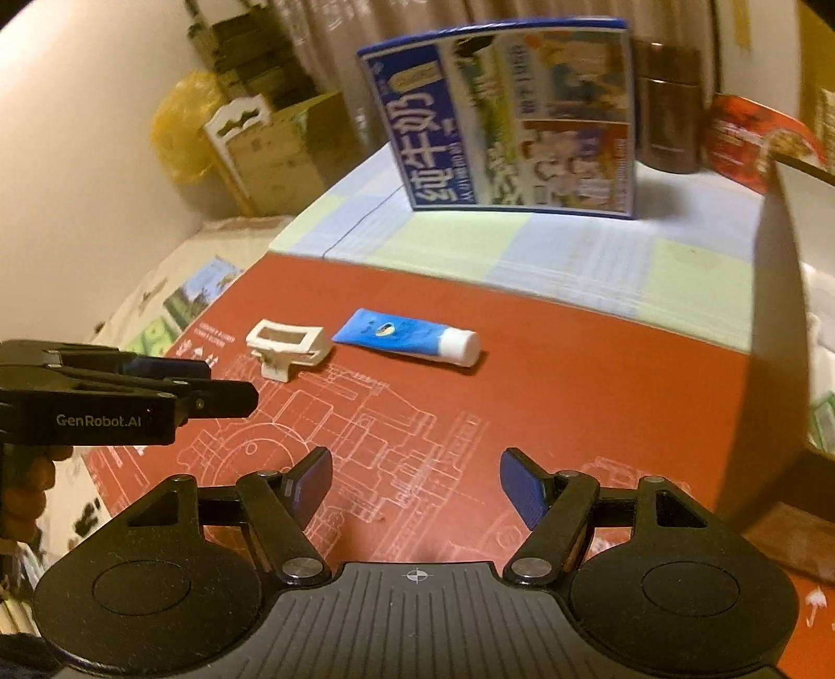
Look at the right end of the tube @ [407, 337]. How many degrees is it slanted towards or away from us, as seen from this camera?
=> 45° towards.
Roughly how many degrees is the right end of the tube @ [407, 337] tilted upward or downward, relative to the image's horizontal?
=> 11° down.
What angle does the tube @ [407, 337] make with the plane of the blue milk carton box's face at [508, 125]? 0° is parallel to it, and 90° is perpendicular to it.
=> 13°.
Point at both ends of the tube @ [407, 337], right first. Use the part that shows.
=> [480, 352] and [335, 323]
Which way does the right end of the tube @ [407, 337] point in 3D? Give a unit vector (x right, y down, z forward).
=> (0.73, 0.15, -0.67)
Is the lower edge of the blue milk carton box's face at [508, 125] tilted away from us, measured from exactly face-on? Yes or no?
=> Yes.
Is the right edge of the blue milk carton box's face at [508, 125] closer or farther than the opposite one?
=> Closer.
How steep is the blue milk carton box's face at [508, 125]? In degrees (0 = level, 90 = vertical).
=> 89°.
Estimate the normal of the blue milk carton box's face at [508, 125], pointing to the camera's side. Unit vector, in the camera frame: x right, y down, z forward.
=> (-0.36, 0.75, -0.55)
